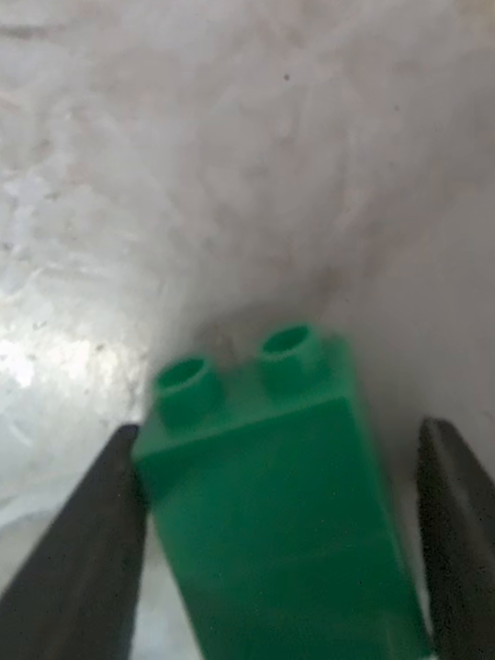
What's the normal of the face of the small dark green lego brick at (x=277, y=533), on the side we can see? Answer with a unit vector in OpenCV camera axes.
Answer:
(-0.12, 0.45, -0.89)
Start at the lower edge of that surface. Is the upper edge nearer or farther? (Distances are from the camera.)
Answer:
nearer
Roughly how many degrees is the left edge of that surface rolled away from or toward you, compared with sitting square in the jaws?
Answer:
4 degrees away
